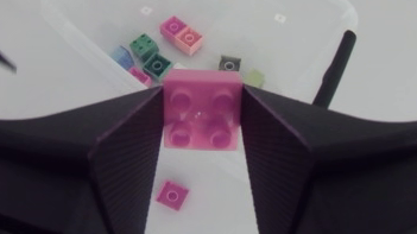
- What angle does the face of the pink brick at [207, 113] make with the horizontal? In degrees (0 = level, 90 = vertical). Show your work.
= Normal (right, down, forward): x=0.03, y=0.41, z=-0.91
Up: x=0.01, y=-0.33, z=-0.95
Result: 43°
